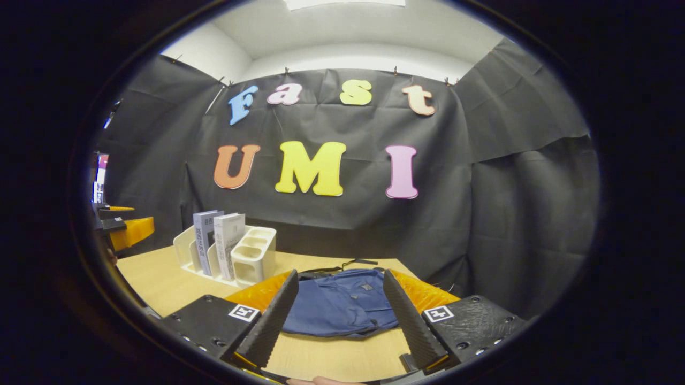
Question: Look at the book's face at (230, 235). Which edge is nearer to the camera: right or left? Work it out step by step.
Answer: Normal (right, down, forward): x=1.00, y=0.04, z=0.06
Result: left

